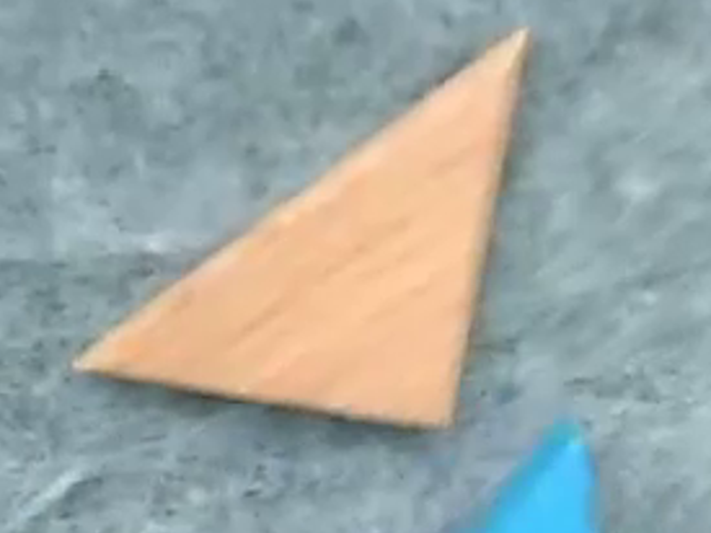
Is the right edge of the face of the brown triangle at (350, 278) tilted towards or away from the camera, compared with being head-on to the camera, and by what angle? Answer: 5° towards
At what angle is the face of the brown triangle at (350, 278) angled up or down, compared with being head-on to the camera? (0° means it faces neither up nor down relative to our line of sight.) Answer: 13° down
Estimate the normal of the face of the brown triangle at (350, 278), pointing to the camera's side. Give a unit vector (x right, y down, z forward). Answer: (-0.08, 0.22, -0.97)
